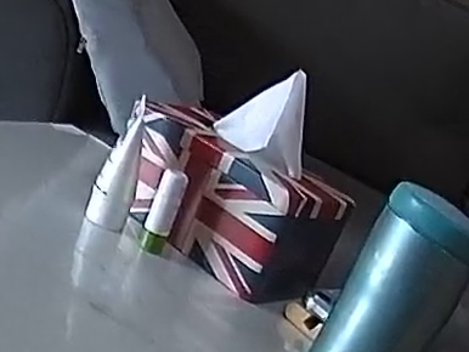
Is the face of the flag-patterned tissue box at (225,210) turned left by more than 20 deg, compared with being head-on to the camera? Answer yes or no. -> yes
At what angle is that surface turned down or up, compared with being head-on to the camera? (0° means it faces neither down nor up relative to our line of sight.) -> down by 2 deg
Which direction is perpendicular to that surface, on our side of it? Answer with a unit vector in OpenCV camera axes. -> x=-0.53, y=0.00, z=-0.85
